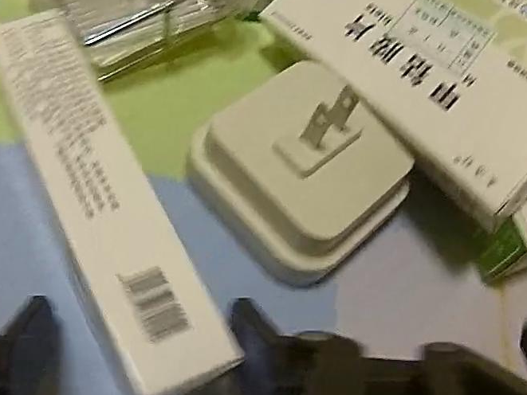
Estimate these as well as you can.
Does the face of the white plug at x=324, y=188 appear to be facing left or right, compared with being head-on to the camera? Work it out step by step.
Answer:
Normal (right, down, forward): (0.25, -0.47, -0.85)
Result: right
